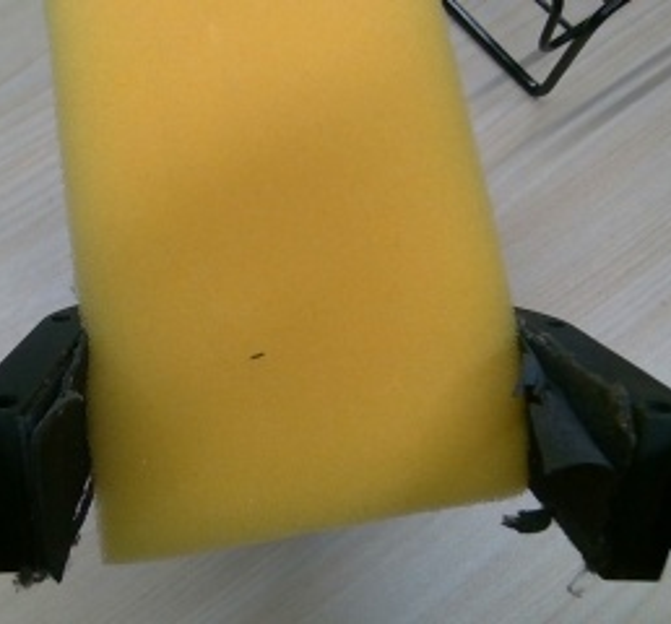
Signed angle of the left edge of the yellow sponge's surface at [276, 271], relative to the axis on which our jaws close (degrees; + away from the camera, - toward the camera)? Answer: 1
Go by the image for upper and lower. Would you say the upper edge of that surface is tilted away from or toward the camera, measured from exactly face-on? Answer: Away.
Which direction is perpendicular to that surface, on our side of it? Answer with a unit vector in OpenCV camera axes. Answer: [0.13, -0.12, -0.98]
